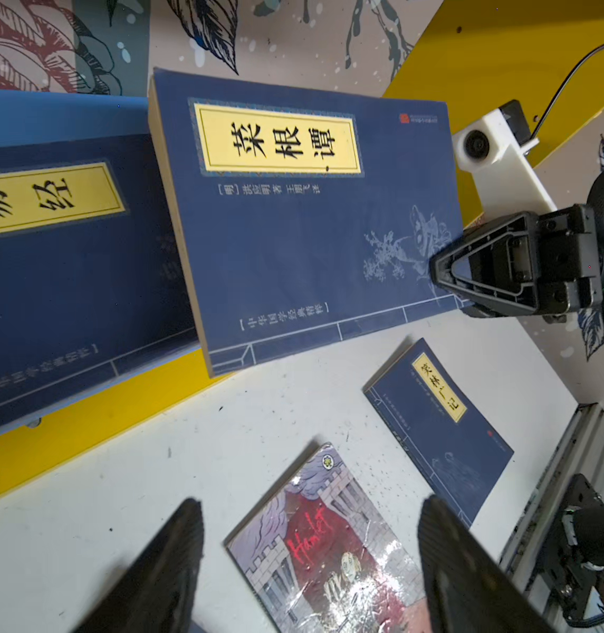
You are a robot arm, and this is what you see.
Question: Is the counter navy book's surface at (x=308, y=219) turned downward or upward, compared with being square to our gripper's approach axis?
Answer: upward

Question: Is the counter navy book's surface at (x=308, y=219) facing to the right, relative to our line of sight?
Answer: yes

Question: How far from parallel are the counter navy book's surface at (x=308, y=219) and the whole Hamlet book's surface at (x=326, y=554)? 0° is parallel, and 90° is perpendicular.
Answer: 19 degrees

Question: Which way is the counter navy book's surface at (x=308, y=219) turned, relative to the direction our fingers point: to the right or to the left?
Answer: to the right

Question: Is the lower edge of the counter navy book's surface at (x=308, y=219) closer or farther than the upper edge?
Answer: closer

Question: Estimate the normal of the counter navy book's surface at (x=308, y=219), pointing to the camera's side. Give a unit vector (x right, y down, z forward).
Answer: x=0.47, y=-0.11, z=-0.88

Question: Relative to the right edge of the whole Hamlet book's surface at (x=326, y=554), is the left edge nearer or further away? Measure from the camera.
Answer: nearer

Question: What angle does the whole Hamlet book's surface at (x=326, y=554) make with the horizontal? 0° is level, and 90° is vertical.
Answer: 6 degrees

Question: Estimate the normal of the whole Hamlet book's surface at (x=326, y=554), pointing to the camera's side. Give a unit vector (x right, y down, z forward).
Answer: x=0.40, y=-0.43, z=-0.81

